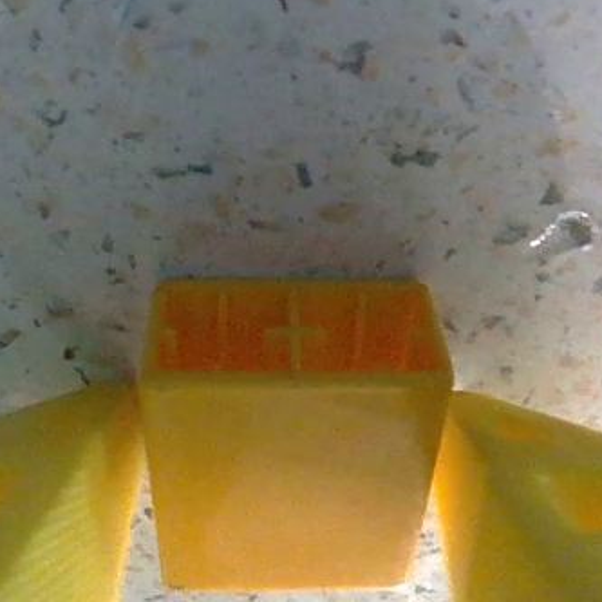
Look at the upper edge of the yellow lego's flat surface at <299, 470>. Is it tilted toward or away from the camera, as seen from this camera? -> toward
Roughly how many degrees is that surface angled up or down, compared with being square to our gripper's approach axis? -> 4 deg down
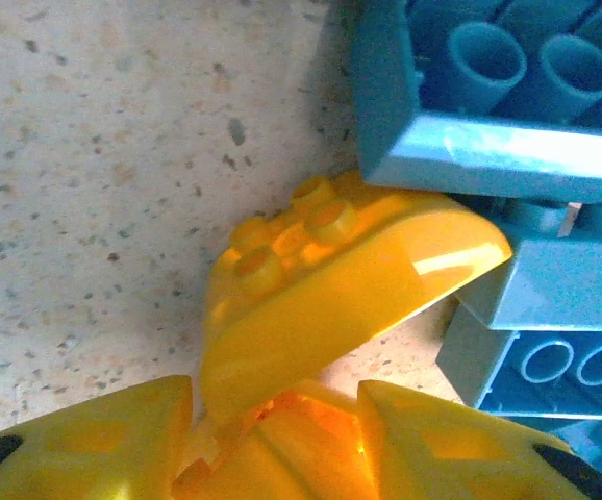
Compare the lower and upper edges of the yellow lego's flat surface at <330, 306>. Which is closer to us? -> upper
